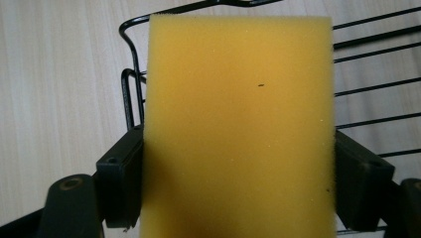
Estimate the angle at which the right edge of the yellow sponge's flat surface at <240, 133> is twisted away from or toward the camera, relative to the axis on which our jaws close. 2 degrees toward the camera
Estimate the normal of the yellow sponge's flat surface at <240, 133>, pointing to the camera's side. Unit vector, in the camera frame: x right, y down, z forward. x=-0.03, y=-0.02, z=-1.00
